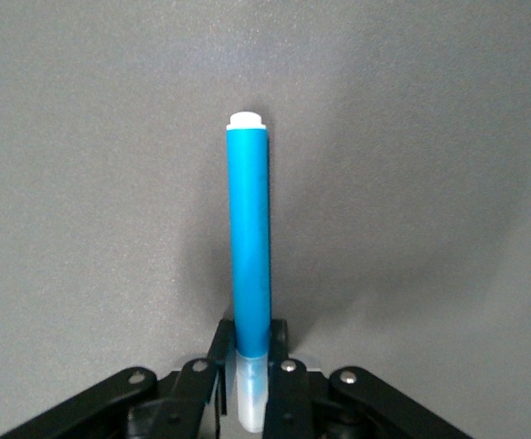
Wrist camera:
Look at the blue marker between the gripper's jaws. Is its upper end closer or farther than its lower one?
Closer
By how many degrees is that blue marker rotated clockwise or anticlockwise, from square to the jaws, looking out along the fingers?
0 degrees
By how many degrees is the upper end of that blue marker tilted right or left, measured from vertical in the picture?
Left by 1 degree
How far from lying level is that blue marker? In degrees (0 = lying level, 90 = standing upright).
3 degrees
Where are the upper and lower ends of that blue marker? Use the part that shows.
(247,112) and (255,432)
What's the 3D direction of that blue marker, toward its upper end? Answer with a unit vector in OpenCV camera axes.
(-0.02, -0.98, -0.20)
